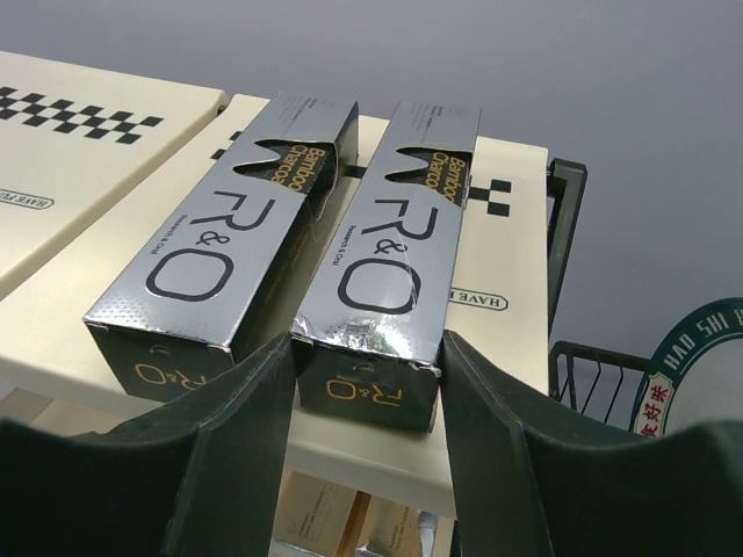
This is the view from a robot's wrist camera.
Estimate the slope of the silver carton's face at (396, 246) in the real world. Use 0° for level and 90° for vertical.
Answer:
2 degrees
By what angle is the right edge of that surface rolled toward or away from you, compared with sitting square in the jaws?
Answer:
2 degrees away from me
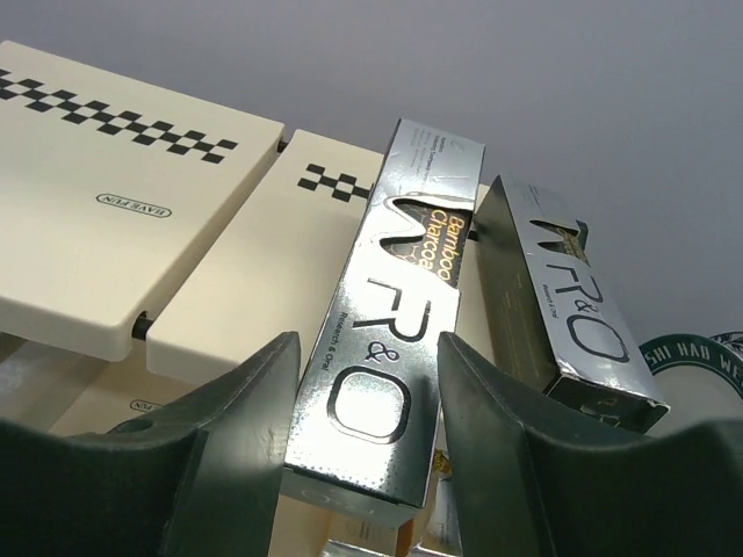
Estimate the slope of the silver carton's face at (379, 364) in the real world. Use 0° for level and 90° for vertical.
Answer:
12 degrees
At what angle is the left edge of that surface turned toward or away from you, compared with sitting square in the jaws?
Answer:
12 degrees toward me
